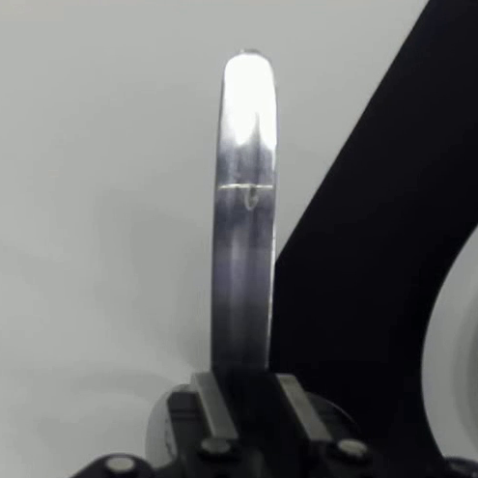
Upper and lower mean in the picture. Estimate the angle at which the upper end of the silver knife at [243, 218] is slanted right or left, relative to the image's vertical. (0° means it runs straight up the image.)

right by 2 degrees

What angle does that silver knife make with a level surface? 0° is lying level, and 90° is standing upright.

21 degrees

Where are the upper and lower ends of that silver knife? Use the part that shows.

[250, 52] and [237, 371]

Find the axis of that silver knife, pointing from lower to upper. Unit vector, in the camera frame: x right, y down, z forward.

[0.03, -1.00, -0.02]

